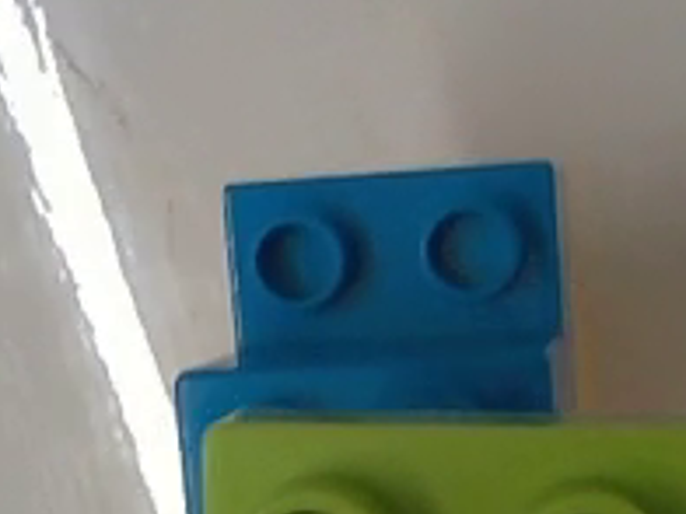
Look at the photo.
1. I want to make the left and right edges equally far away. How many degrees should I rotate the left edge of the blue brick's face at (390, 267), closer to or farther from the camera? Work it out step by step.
Normal (right, down, forward): [-0.12, 0.10, -0.99]
Result: turn it 5 degrees closer to the camera
